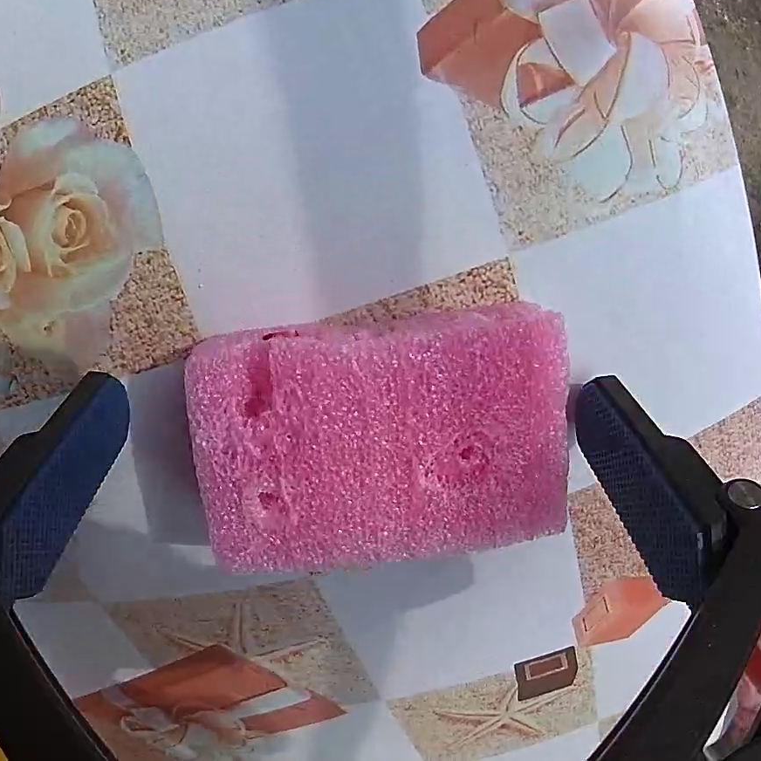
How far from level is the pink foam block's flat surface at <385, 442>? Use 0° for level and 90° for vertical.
9°
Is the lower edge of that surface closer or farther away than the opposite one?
Farther away
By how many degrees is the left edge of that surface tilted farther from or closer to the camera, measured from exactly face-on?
Closer to the camera by 5°
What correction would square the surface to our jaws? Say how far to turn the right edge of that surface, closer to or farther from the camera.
Turn it closer to the camera by 1°
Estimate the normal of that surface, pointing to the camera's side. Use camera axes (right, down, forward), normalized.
[0.07, 0.22, -0.97]
